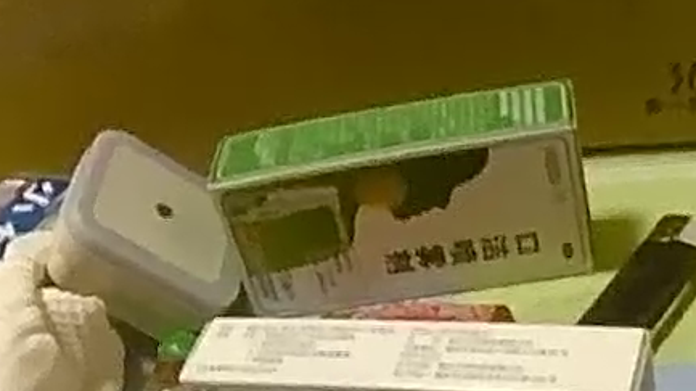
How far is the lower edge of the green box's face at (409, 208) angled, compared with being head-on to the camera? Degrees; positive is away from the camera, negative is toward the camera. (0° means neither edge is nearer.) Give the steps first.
Normal (right, down, forward): x=-0.10, y=0.52, z=-0.85
Result: 32
